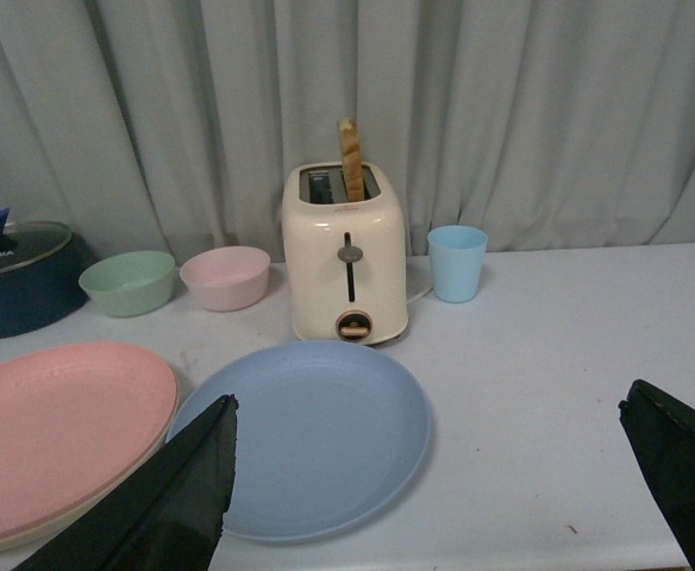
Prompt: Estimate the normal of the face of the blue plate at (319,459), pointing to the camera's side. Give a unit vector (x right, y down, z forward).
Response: x=-0.06, y=-0.87, z=-0.49

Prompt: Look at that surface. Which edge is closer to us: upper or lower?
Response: lower

